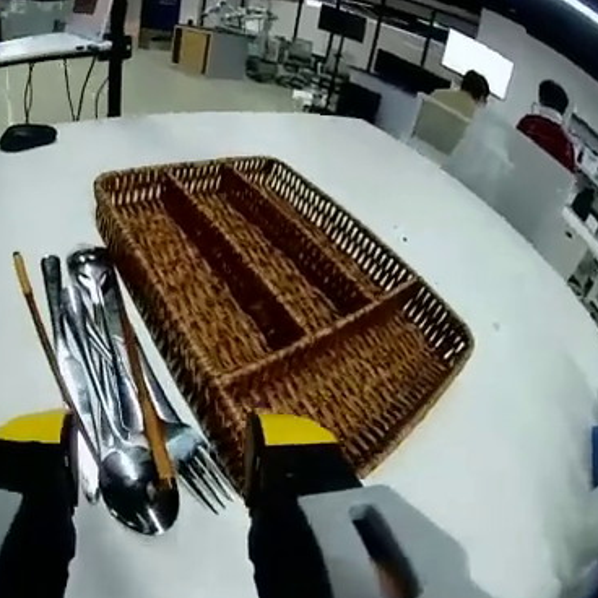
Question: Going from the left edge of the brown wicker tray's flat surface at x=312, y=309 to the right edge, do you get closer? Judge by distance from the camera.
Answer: No.

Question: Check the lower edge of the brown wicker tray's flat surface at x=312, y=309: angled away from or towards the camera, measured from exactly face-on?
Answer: Towards the camera.

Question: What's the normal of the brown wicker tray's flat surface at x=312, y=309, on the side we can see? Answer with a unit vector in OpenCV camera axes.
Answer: (0.34, -0.66, -0.67)

